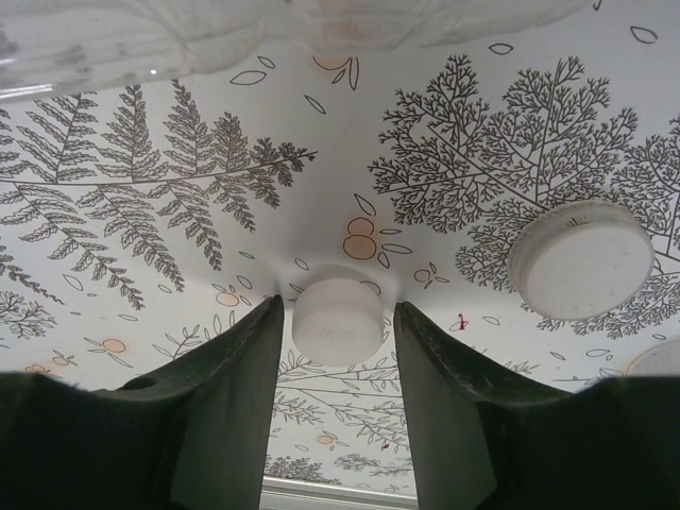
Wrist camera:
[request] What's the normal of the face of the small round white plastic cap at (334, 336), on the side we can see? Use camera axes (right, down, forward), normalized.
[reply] [-0.01, 0.43, -0.90]
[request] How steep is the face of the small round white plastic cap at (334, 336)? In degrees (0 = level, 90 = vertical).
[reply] 11°
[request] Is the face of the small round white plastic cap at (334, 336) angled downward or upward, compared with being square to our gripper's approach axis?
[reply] Upward
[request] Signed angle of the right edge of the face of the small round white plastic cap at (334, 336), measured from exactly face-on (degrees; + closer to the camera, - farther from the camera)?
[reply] 2
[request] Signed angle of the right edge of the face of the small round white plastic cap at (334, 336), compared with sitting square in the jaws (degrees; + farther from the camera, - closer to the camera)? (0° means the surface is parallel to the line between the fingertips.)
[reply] 0
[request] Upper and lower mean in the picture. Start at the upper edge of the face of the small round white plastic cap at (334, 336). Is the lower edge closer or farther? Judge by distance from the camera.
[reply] Farther
